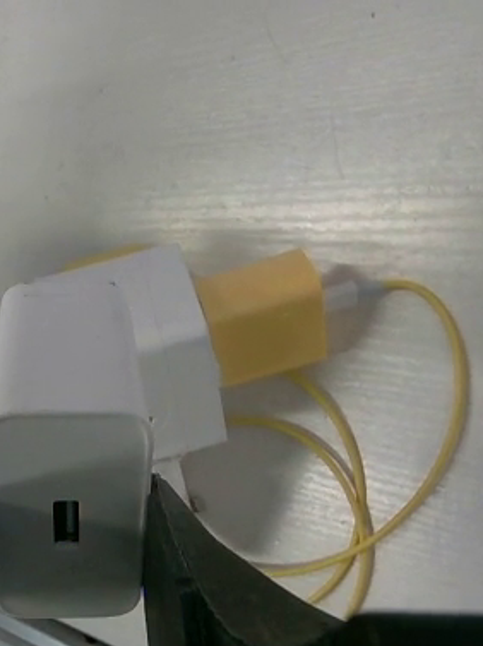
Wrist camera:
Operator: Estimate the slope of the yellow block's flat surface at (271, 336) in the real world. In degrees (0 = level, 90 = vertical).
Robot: 55°.
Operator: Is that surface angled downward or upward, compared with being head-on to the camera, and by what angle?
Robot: 36° downward.
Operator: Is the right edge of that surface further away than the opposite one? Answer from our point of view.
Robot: Yes.
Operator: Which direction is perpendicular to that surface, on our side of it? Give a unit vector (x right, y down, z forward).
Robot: [0.26, 0.54, -0.80]
